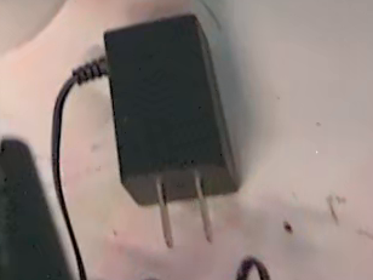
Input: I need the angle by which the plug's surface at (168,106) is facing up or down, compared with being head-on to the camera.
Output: 22° up
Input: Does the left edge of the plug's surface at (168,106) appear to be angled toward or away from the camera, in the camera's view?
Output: away
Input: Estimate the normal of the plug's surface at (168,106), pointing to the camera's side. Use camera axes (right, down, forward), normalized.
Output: x=-0.18, y=-0.33, z=-0.92
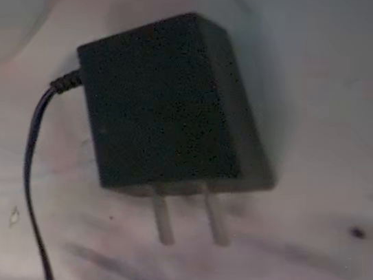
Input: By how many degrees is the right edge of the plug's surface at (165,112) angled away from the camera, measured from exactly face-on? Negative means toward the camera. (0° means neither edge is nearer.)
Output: -20
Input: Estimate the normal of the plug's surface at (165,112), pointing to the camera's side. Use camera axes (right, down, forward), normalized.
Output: x=-0.32, y=-0.16, z=-0.94
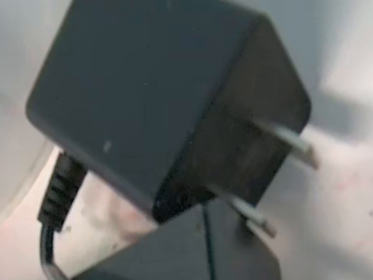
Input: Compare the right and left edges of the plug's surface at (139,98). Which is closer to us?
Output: right
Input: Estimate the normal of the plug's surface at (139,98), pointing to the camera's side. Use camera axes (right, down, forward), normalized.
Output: x=-0.49, y=-0.49, z=-0.72
